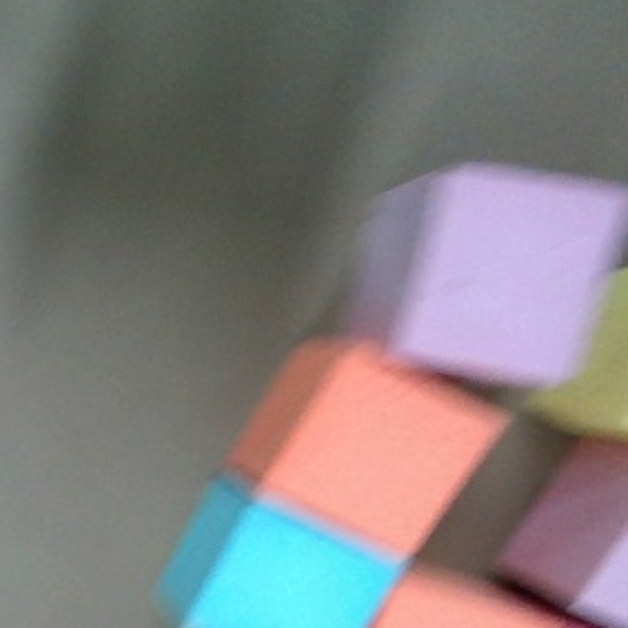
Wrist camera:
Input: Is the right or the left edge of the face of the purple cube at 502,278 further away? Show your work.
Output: Normal (right, down, forward): (0.29, -0.09, -0.95)
Result: the right edge
